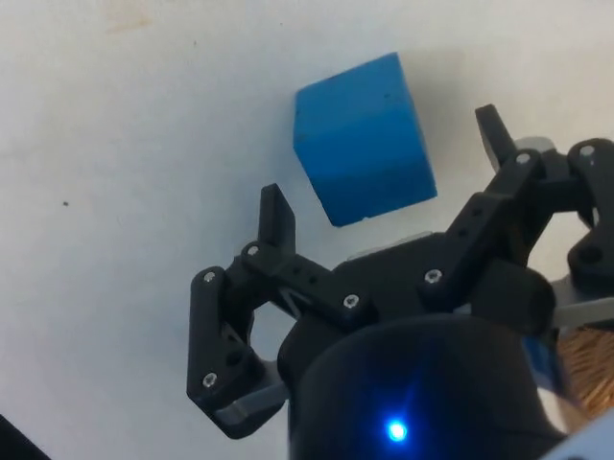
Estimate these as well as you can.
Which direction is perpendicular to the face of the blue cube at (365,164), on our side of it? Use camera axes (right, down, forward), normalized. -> x=-0.04, y=0.60, z=-0.80
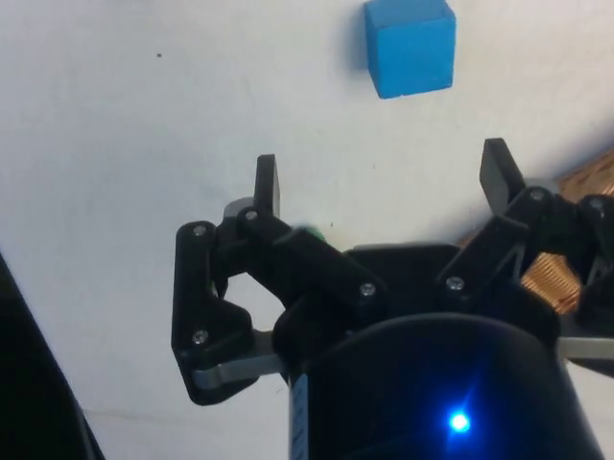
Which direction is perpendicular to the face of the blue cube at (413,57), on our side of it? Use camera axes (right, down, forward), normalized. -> x=0.08, y=0.59, z=-0.80
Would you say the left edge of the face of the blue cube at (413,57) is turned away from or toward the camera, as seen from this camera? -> toward the camera
